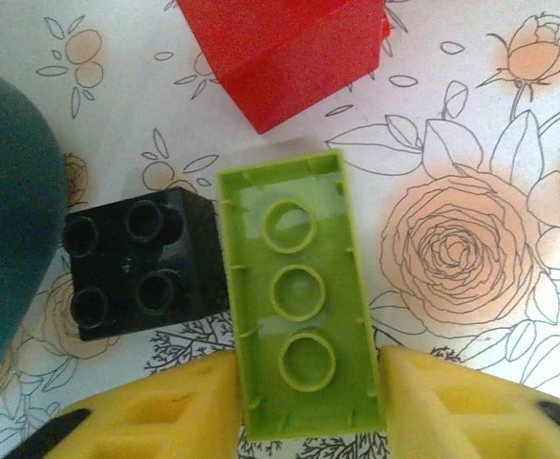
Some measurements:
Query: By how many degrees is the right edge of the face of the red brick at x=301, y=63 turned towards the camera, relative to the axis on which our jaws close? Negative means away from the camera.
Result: -26
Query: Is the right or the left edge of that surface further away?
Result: right
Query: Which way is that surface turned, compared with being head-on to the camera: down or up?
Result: down
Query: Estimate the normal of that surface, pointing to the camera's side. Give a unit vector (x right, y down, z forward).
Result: (0.43, 0.87, -0.22)
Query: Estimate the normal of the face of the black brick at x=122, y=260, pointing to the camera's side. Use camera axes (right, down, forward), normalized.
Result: (-0.16, -0.08, -0.98)
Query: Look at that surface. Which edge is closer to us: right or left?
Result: right
